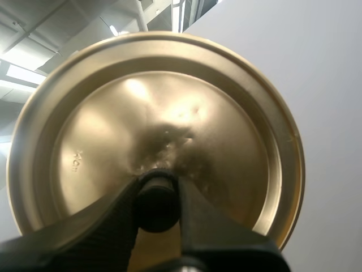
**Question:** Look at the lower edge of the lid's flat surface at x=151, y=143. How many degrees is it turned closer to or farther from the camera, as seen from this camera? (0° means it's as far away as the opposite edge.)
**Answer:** 4° farther

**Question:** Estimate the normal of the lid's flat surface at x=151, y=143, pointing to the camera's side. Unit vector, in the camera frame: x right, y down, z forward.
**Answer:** [0.03, 0.04, -1.00]

